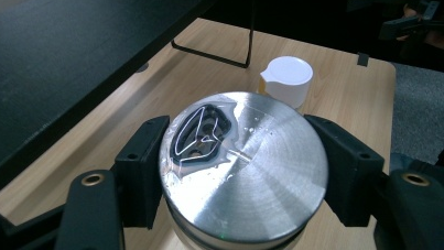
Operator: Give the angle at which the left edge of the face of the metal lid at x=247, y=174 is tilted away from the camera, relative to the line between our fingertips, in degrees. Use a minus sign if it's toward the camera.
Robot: 1
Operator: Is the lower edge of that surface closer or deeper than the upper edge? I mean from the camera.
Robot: Closer.
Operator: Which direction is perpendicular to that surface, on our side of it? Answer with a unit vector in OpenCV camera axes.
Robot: x=0.02, y=-0.60, z=-0.80
